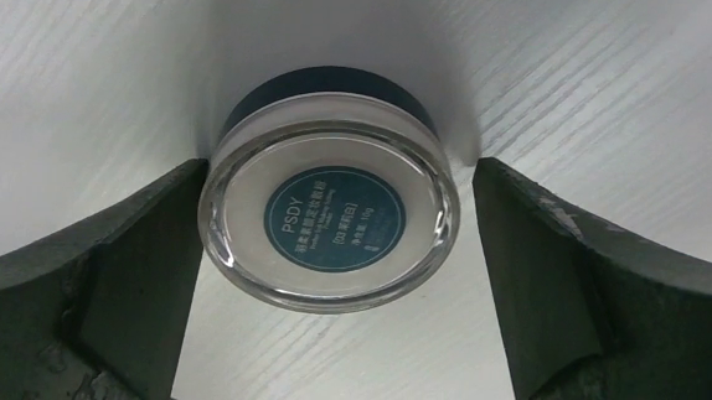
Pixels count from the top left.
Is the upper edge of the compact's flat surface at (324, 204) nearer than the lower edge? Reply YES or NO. YES
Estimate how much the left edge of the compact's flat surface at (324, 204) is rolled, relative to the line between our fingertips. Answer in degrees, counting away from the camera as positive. -3
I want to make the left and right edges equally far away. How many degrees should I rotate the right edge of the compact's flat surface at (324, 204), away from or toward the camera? turn it toward the camera by 1°
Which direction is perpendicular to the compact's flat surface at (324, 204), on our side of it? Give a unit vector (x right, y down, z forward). [0.06, 0.63, -0.77]
